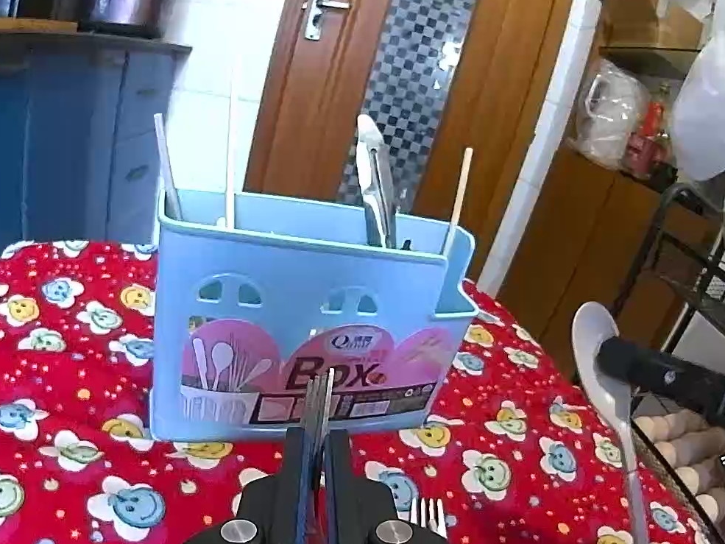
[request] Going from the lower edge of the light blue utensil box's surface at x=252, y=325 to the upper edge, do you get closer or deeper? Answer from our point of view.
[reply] closer
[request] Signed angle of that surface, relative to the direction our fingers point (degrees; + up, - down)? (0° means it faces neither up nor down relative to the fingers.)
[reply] -16
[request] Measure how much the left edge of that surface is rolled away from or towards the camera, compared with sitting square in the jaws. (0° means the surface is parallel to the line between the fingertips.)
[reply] 10 deg towards
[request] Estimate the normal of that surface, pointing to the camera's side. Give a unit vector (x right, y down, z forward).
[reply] x=0.25, y=0.42, z=-0.87
